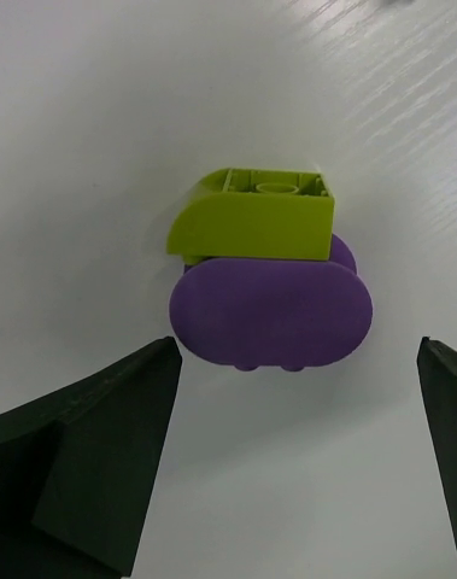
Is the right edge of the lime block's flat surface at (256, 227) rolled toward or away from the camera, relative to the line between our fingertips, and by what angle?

away by 4°

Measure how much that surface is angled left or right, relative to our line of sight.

left by 3°

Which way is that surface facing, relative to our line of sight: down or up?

down

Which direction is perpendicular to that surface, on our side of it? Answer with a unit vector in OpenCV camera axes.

(-0.10, 0.38, -0.92)

